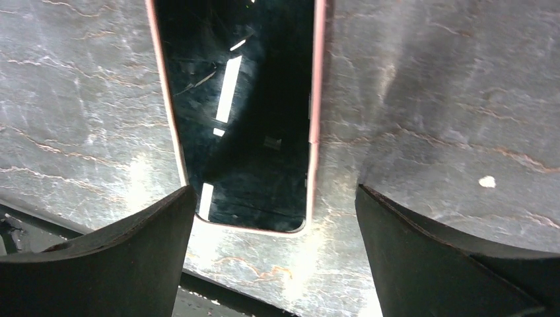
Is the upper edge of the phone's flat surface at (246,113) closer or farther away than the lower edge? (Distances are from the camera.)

Closer

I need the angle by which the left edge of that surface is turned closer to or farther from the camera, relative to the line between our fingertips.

Farther from the camera by 12°

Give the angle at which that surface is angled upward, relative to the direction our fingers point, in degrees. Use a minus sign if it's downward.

24

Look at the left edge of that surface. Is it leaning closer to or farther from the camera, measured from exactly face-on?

Farther from the camera

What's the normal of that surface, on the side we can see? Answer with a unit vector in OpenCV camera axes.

(-0.20, 0.44, -0.87)

